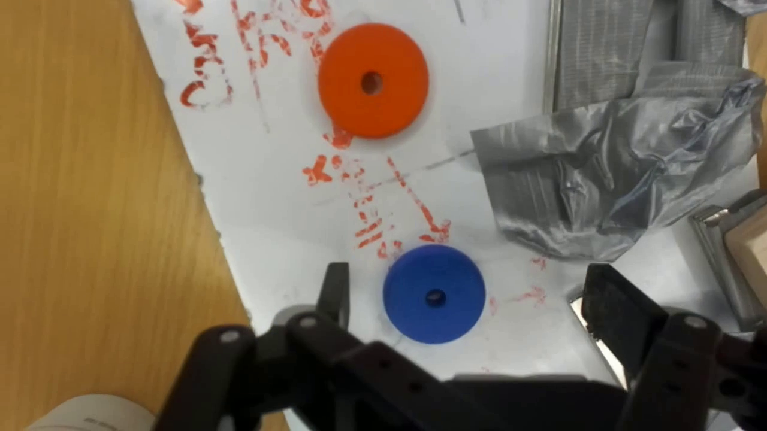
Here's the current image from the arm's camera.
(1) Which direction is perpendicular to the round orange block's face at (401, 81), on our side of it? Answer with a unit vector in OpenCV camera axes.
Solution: [-0.01, 0.22, -0.97]
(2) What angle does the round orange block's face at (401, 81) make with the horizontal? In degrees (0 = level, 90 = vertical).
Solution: 1 degree
